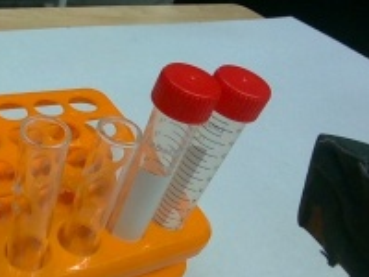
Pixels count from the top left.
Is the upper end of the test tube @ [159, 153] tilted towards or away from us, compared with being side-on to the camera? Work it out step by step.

Ends: upper [196, 67]; lower [122, 239]
Axis, lower to upper (right, down, forward): [0.34, -0.75, -0.56]
Result: towards

